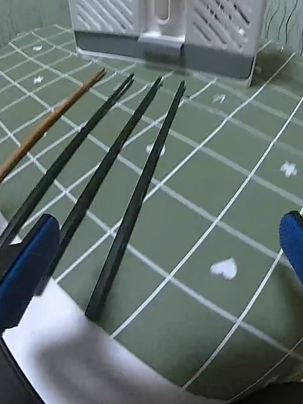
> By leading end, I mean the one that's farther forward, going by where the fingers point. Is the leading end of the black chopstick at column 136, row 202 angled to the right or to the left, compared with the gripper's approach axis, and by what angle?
right by 16 degrees
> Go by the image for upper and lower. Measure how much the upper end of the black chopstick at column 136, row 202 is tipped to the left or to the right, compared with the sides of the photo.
right by 21 degrees
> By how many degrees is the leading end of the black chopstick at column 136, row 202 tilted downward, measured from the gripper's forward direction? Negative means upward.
-28
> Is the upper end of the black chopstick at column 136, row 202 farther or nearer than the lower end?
farther
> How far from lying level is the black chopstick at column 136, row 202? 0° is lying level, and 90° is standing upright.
0 degrees
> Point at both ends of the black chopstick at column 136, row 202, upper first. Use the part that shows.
column 183, row 82 and column 90, row 320
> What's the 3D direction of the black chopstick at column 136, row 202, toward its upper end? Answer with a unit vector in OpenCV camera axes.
x=0.28, y=-0.80, z=0.53
